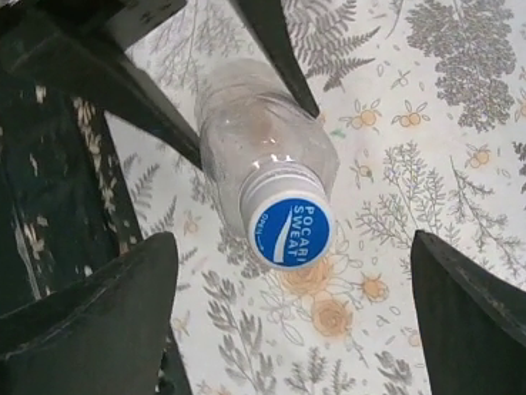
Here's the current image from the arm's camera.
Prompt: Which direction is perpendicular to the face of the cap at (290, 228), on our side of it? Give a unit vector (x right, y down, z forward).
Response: [0.08, 0.31, -0.95]

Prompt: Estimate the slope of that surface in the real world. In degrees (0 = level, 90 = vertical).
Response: 27 degrees

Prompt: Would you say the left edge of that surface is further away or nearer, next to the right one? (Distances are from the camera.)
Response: nearer

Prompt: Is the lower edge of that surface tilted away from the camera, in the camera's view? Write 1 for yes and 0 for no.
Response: 1

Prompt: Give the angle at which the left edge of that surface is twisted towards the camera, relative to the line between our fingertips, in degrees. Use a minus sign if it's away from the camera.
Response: 9

